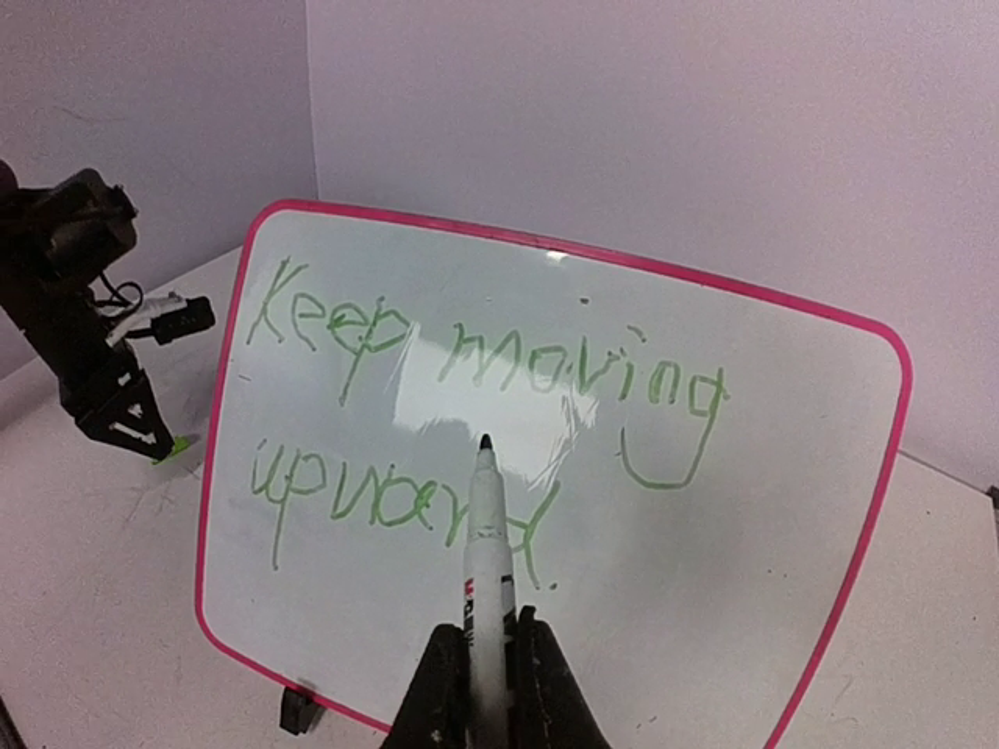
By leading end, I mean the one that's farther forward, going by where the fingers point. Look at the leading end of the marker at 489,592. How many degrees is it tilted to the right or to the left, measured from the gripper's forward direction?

0 degrees.

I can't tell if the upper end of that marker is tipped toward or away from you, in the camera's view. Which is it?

Away.

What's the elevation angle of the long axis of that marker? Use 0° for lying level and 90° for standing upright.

9 degrees.

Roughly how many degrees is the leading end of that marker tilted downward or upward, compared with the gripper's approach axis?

Up by 4 degrees.

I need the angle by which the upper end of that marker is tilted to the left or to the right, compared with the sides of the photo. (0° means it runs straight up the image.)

Left by 1 degree.

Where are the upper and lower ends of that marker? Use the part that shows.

486,436 and 491,748

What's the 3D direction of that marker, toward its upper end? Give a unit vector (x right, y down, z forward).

[-0.03, -0.50, 0.87]

